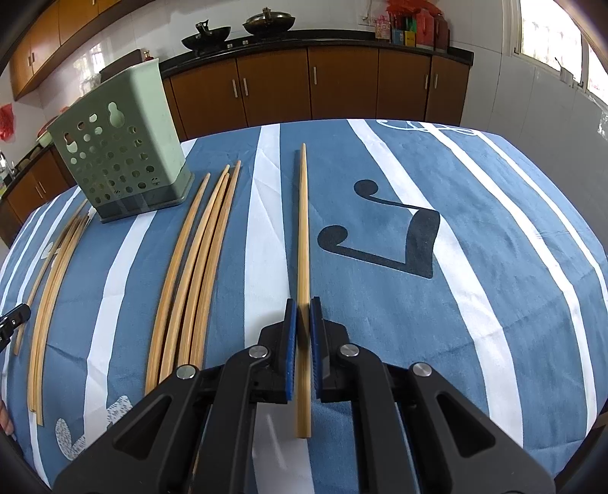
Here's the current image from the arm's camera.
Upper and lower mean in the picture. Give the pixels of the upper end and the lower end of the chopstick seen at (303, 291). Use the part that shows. (303, 143) and (303, 437)
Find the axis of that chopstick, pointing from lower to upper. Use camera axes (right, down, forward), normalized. (0.00, -0.77, 0.64)
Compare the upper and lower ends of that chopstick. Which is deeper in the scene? Upper.
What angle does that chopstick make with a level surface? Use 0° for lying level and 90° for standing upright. 0 degrees.
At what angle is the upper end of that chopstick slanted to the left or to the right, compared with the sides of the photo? 0 degrees.
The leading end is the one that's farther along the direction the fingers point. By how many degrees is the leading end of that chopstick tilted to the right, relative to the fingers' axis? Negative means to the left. 0
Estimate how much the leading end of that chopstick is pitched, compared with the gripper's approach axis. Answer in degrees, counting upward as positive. 35
